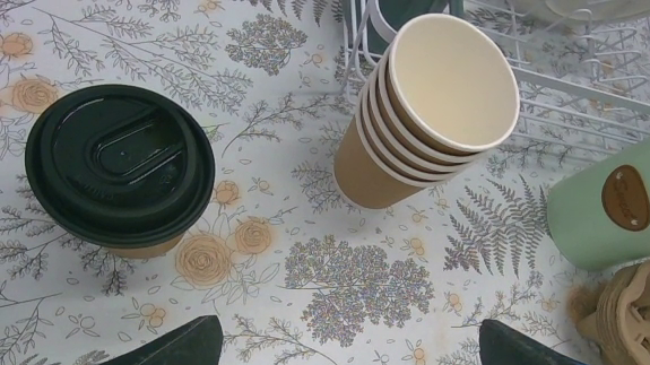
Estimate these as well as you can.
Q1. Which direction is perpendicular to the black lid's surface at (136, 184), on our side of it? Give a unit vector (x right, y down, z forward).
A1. x=0.31, y=-0.38, z=-0.87

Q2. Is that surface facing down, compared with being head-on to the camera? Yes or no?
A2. No.

